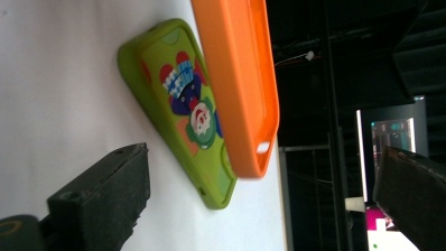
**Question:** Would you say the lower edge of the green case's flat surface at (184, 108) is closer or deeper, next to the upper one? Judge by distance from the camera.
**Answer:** Closer

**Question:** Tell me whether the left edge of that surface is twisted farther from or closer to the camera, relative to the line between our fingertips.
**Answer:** Closer to the camera

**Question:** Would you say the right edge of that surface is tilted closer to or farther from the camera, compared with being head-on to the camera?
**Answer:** Farther from the camera

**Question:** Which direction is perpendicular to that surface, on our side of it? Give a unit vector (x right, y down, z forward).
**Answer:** [0.89, -0.10, -0.45]

